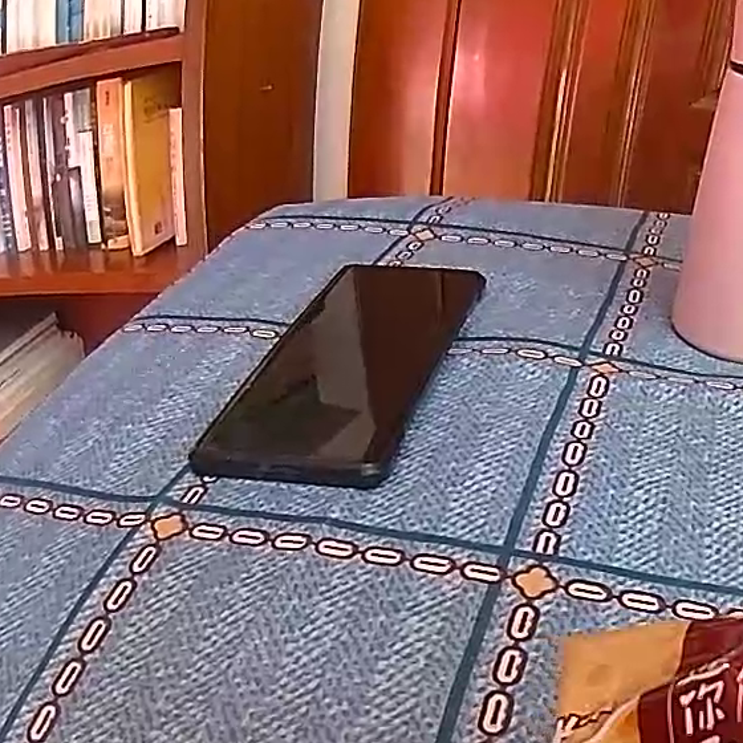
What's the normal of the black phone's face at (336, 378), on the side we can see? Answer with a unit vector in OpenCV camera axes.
(-0.08, -0.86, -0.50)

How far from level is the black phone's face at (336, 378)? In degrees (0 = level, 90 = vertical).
0 degrees.

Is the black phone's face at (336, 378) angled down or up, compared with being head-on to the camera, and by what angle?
Up by 60 degrees.

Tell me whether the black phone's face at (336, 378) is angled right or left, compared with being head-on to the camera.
Left.

